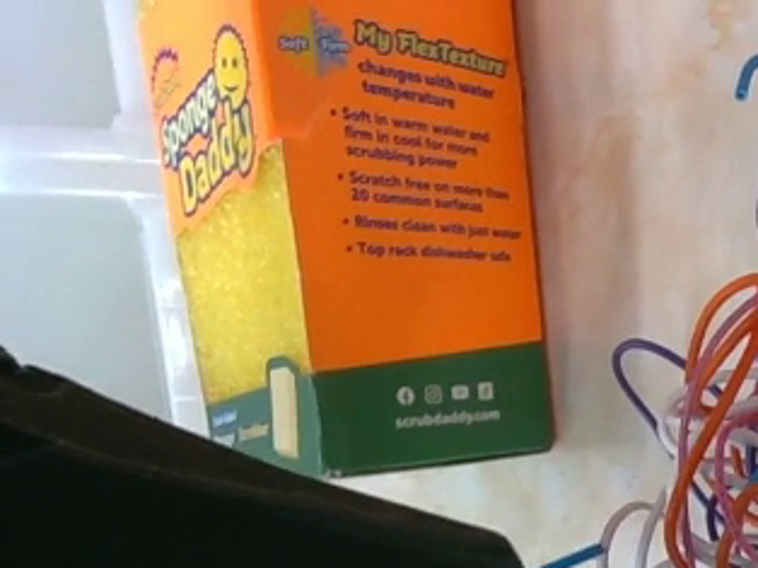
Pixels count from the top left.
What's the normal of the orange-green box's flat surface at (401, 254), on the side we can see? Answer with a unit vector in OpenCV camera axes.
[0.44, -0.08, -0.90]
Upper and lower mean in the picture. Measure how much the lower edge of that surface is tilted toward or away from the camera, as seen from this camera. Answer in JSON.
{"direction": "toward", "degrees": 6}
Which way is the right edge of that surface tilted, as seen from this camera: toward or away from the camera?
away
